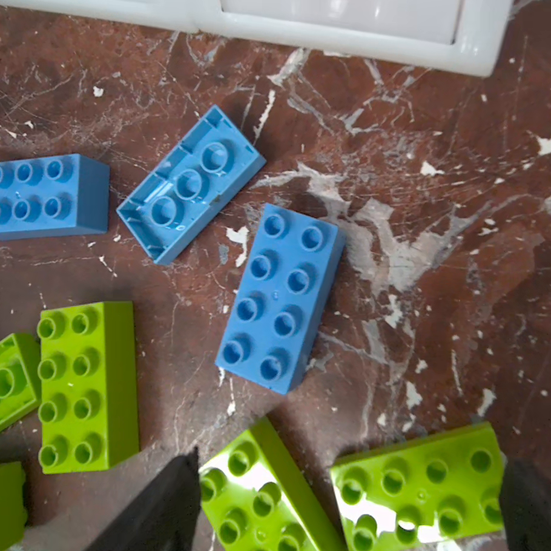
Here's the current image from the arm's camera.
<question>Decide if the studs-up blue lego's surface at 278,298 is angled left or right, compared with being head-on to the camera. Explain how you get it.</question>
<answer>Normal (right, down, forward): x=-0.34, y=-0.06, z=-0.94
Result: Left</answer>
